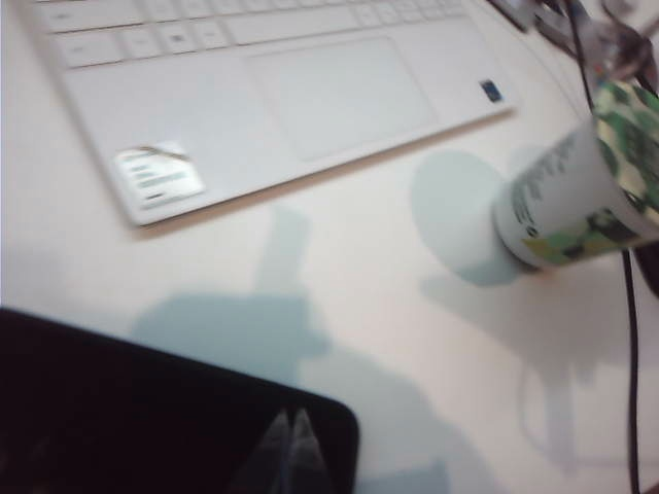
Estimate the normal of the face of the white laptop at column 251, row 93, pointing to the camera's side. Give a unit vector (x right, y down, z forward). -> x=0.40, y=-0.34, z=-0.85
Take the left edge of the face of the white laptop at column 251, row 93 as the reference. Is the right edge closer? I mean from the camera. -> no
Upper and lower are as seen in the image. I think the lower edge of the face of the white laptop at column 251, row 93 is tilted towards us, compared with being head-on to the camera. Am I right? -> yes
